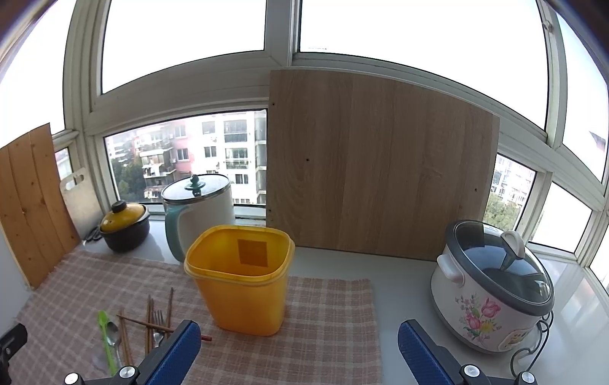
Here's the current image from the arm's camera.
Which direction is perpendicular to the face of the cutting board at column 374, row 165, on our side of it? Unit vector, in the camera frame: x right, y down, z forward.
x=-0.11, y=0.22, z=-0.97

